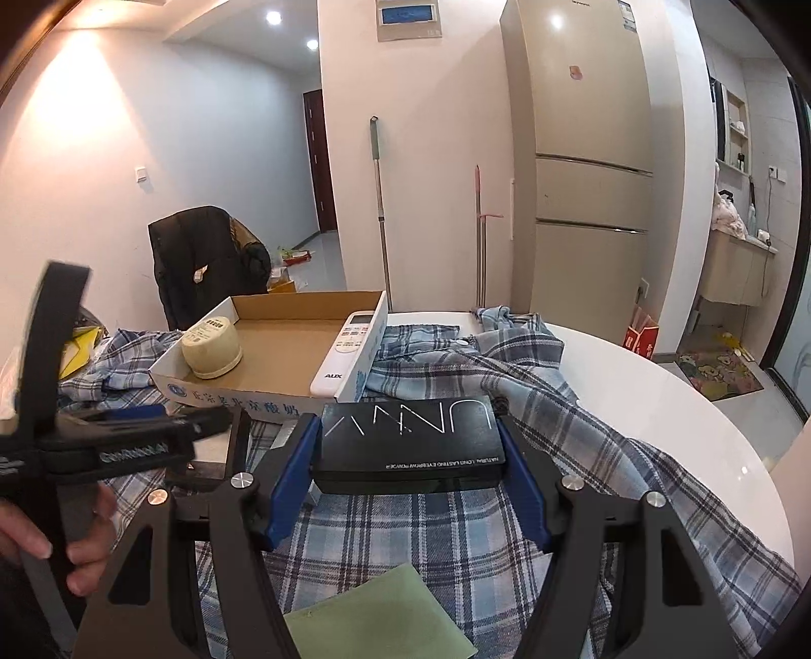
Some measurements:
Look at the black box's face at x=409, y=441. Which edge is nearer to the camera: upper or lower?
the lower edge
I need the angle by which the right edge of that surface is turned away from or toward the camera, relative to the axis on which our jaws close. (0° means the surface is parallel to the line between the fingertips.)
toward the camera by 4 degrees
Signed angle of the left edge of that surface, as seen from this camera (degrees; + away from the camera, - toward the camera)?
3
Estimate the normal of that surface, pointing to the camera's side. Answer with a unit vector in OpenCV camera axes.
(-0.06, -0.80, -0.60)
